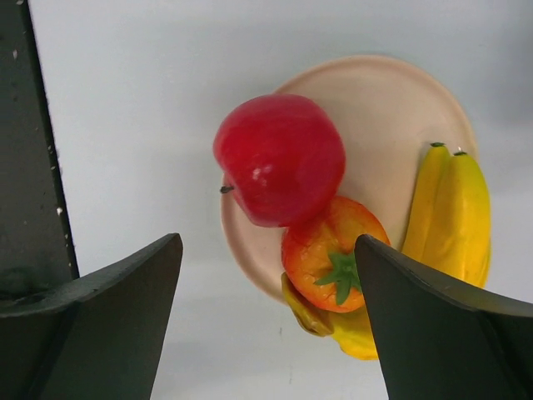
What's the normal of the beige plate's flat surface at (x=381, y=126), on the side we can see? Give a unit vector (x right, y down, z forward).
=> x=0.10, y=0.32, z=-0.94
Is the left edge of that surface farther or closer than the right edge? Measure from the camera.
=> closer
